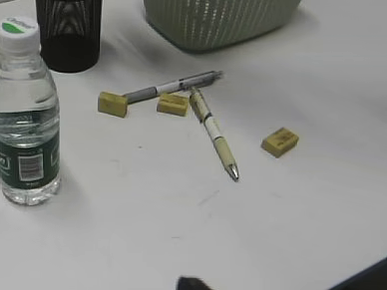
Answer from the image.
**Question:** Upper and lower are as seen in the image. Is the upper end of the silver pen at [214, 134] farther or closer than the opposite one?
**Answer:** Farther.

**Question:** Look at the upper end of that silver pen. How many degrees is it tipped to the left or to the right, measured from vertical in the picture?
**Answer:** Left by 28 degrees.

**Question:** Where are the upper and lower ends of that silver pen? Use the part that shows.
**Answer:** [191, 88] and [238, 180]

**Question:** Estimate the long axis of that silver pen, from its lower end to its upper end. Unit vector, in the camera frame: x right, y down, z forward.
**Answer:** (-0.32, -0.69, 0.65)

